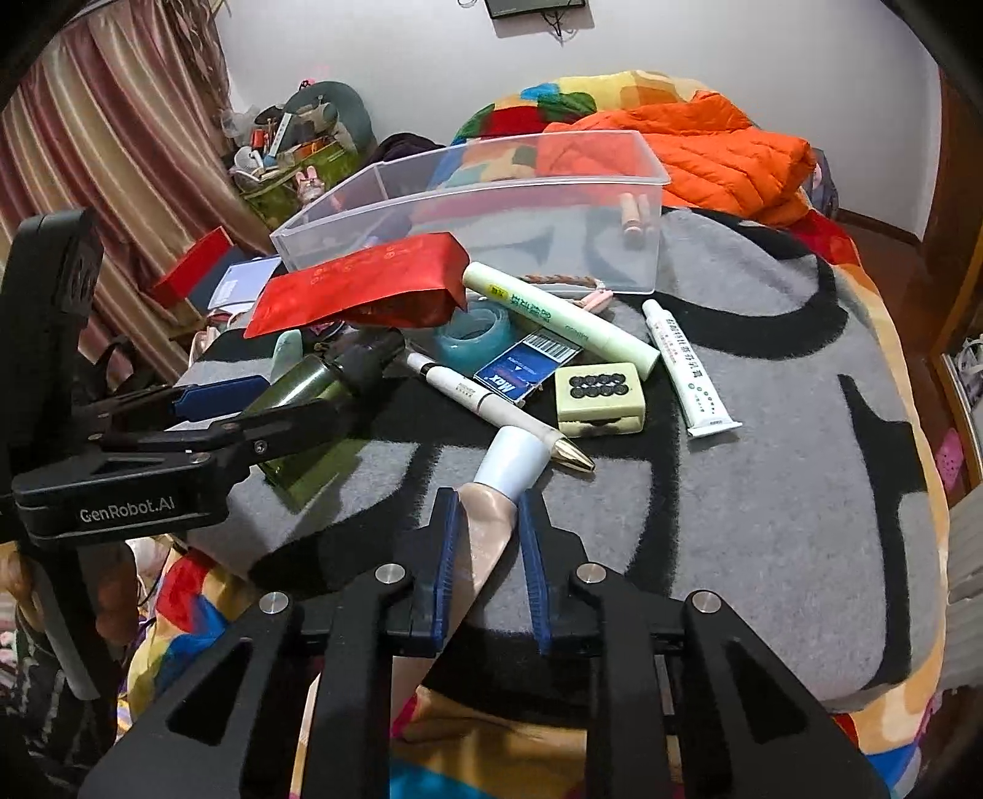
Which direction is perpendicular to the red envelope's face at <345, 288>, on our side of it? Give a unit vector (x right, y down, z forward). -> x=-0.20, y=-0.46, z=-0.86
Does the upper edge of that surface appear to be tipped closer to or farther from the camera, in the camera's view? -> farther
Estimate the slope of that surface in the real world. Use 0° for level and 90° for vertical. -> 13°
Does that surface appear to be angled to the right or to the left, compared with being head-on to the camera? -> left
